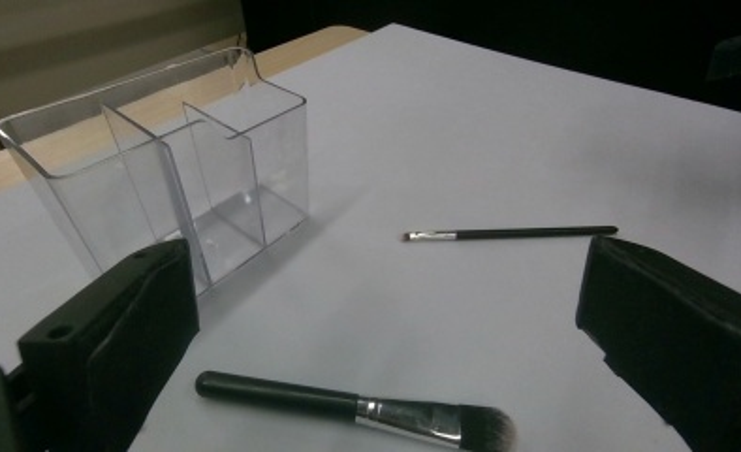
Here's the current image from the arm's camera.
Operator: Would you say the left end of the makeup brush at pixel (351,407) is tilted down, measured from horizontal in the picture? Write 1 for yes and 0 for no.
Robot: 0
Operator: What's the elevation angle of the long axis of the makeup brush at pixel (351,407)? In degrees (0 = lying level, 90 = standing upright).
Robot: 1 deg
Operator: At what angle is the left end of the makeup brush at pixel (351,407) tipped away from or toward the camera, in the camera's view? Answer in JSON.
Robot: {"direction": "none", "degrees": 0}
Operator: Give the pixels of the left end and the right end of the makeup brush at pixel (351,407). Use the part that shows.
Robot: (196,381) and (514,433)
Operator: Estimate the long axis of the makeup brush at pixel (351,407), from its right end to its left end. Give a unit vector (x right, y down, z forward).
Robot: x=-0.99, y=-0.13, z=0.01
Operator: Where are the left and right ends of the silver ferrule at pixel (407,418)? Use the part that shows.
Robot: (356,410) and (460,426)
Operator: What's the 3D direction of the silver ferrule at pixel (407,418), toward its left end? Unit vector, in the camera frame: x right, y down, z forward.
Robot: x=-0.99, y=-0.12, z=0.03
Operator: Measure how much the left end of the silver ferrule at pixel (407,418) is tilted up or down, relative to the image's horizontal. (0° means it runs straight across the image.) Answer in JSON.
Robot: {"direction": "up", "degrees": 9}
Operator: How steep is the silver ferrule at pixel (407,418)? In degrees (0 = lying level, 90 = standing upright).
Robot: 0 deg
